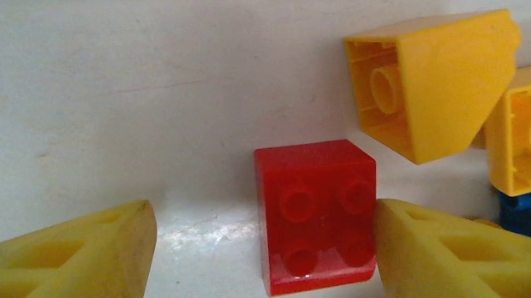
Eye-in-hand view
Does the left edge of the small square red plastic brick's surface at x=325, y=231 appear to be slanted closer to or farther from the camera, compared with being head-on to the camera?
closer
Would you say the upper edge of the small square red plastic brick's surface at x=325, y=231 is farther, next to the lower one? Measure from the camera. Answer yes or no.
no
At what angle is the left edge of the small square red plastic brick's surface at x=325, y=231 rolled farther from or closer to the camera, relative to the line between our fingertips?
7° closer
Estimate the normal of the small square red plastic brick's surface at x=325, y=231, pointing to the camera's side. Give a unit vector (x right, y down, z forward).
(0.13, 0.26, -0.96)
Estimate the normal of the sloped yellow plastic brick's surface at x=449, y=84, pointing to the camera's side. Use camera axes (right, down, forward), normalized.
(0.15, 0.33, -0.93)
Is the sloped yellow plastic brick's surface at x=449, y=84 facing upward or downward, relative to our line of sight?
down
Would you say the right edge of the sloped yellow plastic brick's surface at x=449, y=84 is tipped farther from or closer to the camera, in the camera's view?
farther
